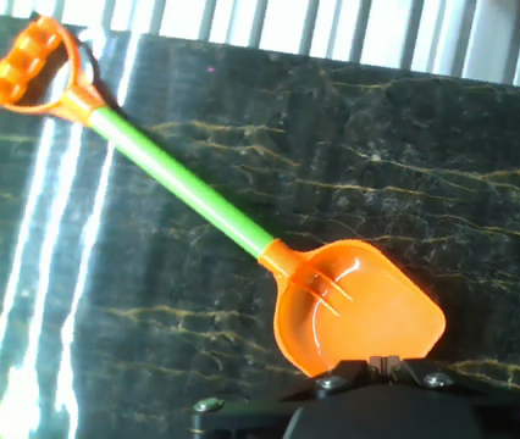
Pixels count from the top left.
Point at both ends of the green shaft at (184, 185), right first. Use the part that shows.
(265, 248) and (93, 113)

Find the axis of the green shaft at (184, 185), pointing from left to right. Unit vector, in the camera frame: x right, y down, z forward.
[0.75, 0.61, -0.27]

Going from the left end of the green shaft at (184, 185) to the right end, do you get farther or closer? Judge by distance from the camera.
closer

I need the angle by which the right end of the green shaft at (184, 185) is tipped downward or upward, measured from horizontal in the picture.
38° down

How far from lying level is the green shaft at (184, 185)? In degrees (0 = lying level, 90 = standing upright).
4°

